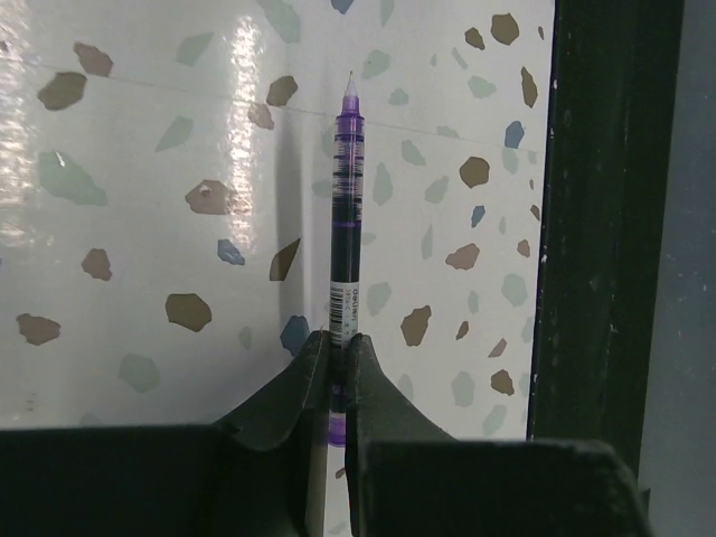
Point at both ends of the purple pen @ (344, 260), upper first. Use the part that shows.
(353, 72) and (336, 445)

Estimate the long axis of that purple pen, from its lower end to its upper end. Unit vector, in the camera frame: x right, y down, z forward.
x=0.05, y=-1.00, z=-0.08

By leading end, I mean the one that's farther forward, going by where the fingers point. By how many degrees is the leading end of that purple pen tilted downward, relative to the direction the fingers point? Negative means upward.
-47

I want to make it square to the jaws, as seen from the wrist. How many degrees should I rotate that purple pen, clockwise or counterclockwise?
turn it 3 degrees CCW

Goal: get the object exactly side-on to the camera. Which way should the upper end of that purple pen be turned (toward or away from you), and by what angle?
turn it 5 degrees away from me

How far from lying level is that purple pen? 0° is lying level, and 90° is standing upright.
1 degree

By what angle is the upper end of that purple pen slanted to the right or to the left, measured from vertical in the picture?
3 degrees right

